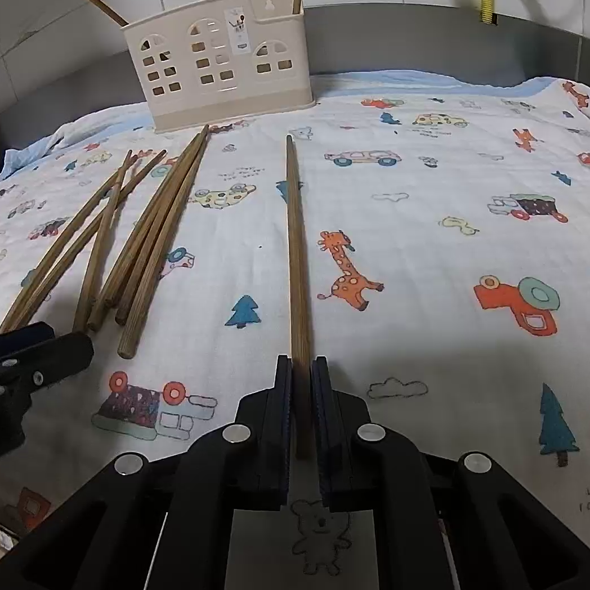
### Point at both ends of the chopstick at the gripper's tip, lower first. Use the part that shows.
(305, 458) and (291, 134)

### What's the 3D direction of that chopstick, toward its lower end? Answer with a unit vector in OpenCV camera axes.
[0.03, 0.76, -0.65]

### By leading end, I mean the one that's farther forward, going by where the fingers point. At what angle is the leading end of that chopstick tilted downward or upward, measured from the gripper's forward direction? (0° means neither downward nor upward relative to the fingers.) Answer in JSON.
{"direction": "up", "degrees": 32}

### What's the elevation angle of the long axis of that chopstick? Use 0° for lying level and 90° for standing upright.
1°

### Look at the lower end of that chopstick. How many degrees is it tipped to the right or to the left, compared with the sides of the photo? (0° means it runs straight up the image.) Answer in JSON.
{"direction": "right", "degrees": 2}

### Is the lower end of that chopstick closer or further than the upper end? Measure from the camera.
Closer

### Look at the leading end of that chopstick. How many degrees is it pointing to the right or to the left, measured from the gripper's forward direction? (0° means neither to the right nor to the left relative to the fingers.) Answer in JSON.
{"direction": "left", "degrees": 2}

